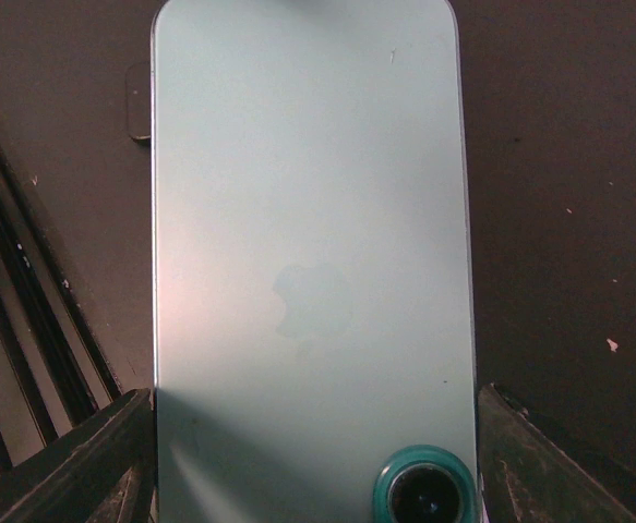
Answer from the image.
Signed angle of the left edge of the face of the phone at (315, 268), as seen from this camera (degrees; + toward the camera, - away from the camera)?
1

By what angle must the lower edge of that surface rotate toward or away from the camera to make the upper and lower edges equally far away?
turn it away from the camera by 3 degrees

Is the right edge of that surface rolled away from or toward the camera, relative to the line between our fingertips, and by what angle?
away from the camera by 1 degree

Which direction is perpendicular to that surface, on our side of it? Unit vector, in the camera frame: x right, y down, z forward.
x=0.02, y=-0.07, z=-1.00

